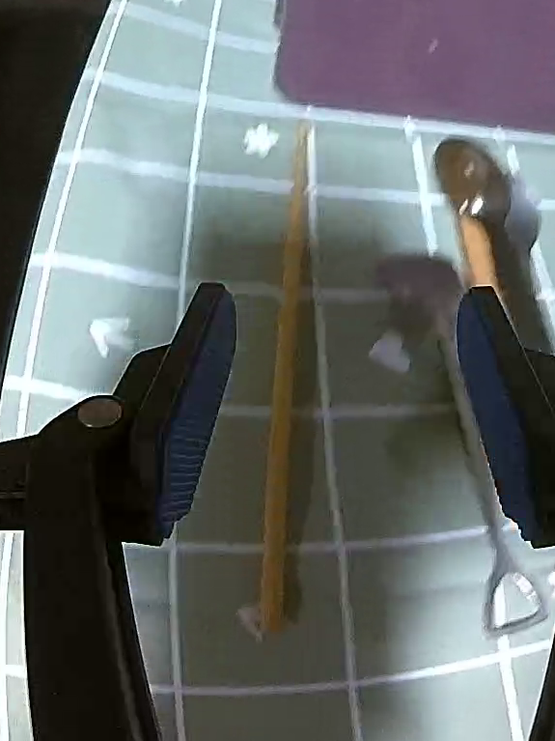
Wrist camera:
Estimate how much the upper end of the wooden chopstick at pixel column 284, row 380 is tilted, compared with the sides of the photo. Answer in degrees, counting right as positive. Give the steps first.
Ends: upper column 305, row 122; lower column 268, row 634
Result: 4
